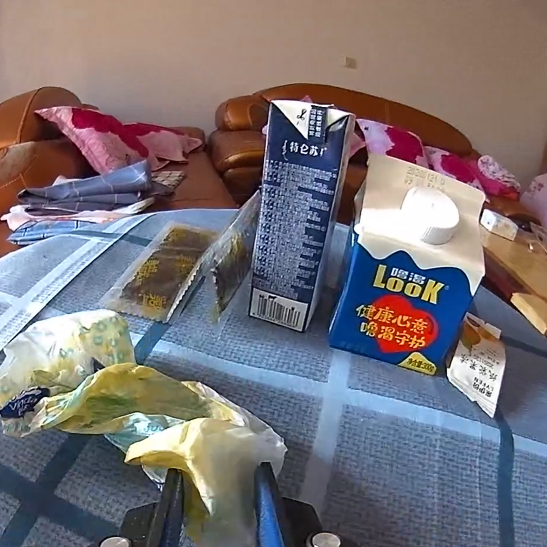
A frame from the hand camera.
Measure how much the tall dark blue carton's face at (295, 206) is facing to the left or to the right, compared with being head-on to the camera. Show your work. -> Normal (right, down, forward): [-0.28, 0.38, -0.88]
Result: To the left by 13°.
